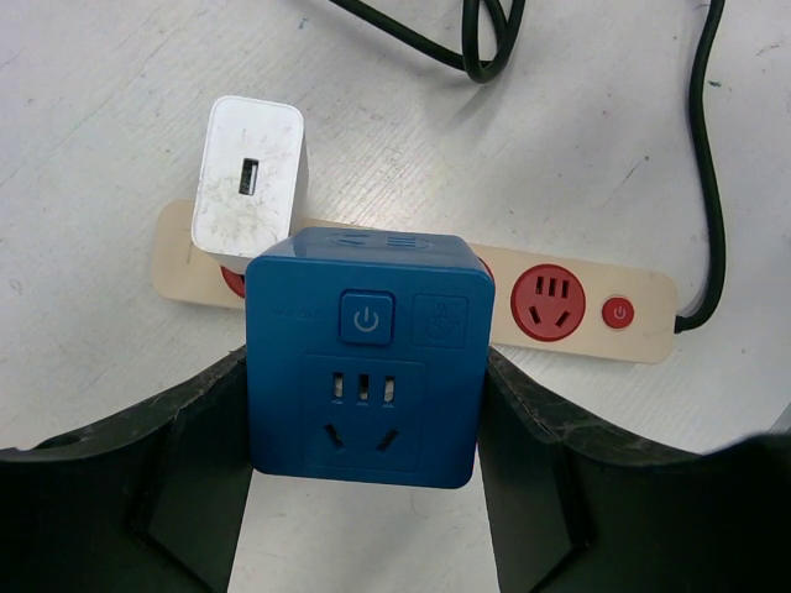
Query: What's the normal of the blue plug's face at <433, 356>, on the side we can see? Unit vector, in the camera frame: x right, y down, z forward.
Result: x=-0.04, y=0.26, z=-0.97
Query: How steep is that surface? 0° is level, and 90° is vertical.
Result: 20°
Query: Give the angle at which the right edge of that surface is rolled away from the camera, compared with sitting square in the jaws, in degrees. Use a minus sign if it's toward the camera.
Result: -3
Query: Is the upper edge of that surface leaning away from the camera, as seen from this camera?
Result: No
